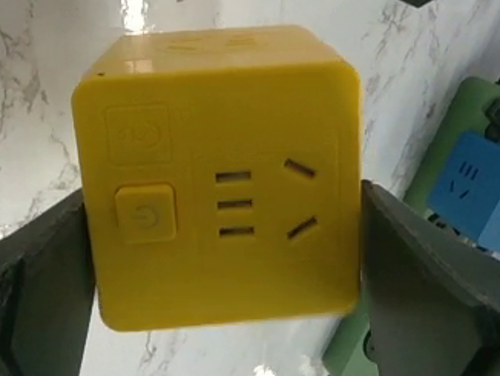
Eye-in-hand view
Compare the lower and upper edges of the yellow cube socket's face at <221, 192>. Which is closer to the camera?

the upper edge

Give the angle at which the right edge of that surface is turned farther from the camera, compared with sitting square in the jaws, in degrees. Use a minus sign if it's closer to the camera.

5

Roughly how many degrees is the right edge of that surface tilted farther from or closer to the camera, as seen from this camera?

farther from the camera by 4°

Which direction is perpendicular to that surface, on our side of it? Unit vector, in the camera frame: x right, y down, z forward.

[0.11, 0.39, -0.91]

